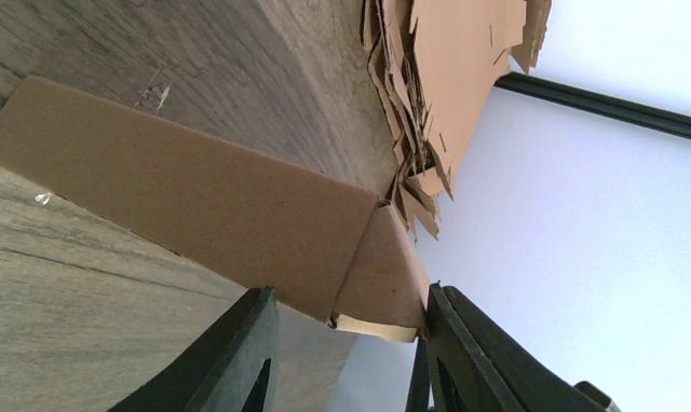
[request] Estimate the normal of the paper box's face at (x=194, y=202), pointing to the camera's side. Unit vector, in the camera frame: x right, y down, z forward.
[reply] x=-0.17, y=-0.35, z=-0.92
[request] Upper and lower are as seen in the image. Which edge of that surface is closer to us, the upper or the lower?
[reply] Lower.
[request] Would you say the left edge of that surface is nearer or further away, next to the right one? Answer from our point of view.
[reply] Further away.
